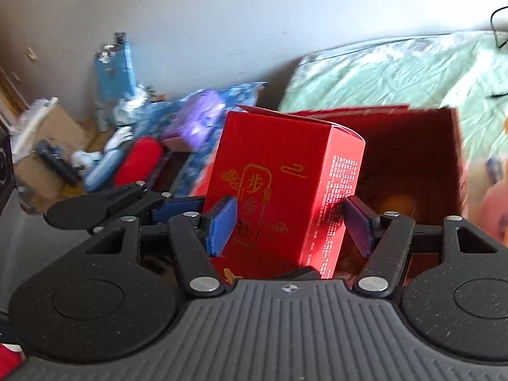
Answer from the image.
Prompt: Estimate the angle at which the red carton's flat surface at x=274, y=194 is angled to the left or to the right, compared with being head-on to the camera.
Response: to the left by 35 degrees

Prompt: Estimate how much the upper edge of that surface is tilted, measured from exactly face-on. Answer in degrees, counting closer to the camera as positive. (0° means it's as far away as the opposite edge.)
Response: -2

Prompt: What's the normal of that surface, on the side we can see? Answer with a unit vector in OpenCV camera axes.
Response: x=-0.62, y=-0.05, z=-0.78

